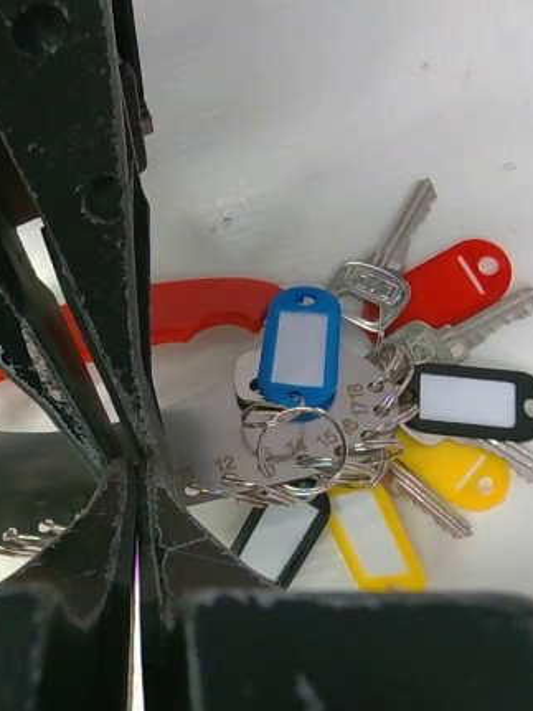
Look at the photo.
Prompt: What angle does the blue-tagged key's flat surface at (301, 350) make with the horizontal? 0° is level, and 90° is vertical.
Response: 24 degrees.

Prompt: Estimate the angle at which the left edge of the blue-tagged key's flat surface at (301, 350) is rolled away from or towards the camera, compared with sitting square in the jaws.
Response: 6 degrees away from the camera.

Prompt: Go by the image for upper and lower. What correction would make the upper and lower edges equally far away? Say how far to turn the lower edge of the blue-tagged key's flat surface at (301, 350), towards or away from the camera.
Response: Turn it 31 degrees away from the camera.

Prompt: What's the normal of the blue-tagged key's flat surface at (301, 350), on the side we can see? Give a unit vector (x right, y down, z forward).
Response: x=0.06, y=-0.50, z=-0.86

